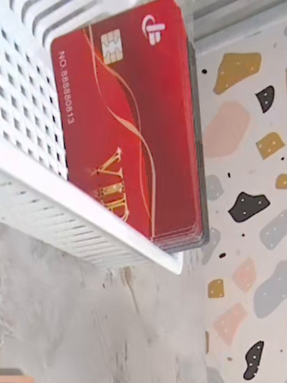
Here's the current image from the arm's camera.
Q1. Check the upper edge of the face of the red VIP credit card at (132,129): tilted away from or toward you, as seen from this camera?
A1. Away from me.

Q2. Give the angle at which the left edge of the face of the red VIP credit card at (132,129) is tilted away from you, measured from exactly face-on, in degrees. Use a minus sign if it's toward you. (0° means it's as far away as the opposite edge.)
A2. 7

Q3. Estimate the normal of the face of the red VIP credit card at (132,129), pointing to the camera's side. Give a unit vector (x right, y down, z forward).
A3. (-0.09, -0.23, -0.97)

